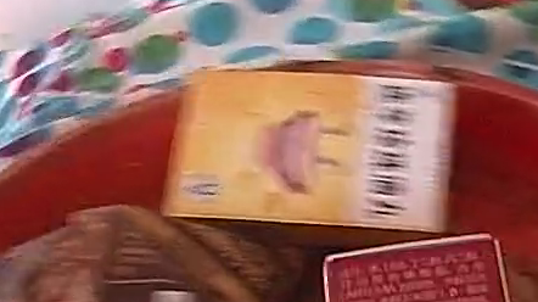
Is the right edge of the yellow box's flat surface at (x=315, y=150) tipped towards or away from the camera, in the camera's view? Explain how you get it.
Normal (right, down, forward): x=-0.19, y=-0.30, z=-0.93
Result: towards the camera
